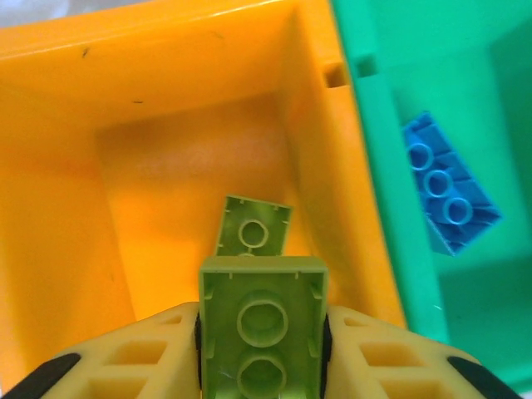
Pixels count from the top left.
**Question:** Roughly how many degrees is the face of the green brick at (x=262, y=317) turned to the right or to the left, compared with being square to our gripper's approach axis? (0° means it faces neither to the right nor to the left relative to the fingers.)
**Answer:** 5 degrees right

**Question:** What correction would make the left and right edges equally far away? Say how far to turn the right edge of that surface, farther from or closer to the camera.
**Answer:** Turn it 5 degrees closer to the camera

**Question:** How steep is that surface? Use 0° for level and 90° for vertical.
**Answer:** 2 degrees

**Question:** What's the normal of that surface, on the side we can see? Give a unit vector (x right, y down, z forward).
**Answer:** x=0.09, y=0.00, z=-1.00

